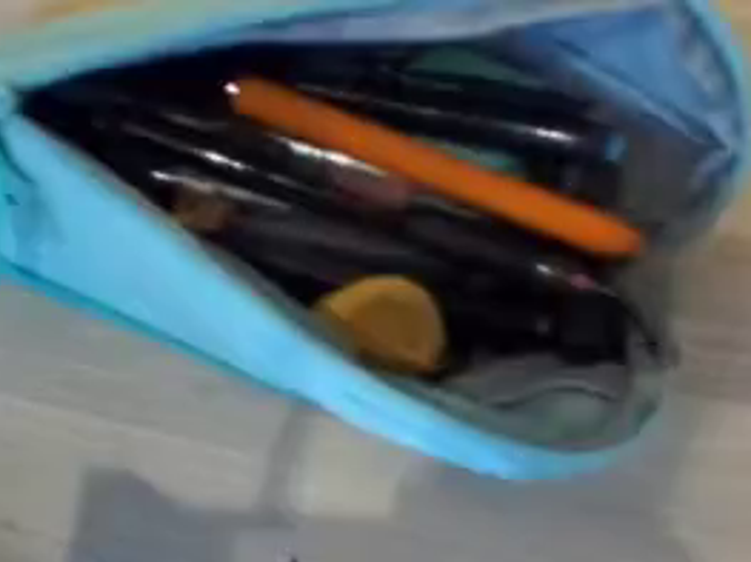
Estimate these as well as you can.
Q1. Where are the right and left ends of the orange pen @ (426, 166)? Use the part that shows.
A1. (640, 249) and (228, 89)

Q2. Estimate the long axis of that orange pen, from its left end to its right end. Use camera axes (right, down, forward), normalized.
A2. (0.91, 0.41, 0.01)

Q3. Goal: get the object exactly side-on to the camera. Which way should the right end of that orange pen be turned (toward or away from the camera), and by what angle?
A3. 0 degrees.

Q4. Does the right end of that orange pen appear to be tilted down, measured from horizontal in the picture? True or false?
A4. True.

